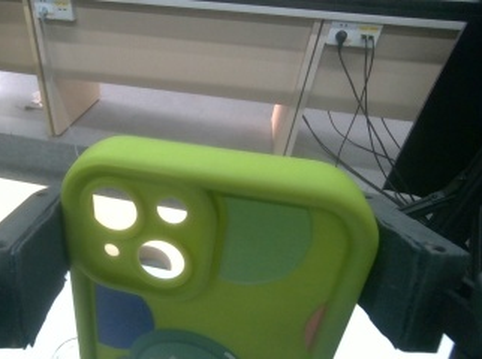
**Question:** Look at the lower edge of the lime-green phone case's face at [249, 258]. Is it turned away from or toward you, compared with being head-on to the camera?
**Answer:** away

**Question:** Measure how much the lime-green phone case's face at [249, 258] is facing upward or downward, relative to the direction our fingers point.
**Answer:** 3 deg down

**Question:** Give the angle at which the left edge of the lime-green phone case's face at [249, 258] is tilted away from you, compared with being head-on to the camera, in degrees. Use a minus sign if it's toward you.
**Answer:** -3

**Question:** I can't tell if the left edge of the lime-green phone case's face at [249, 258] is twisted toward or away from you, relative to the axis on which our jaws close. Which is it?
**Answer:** away

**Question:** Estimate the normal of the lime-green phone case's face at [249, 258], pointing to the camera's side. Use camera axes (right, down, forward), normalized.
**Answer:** [0.03, 0.33, -0.94]

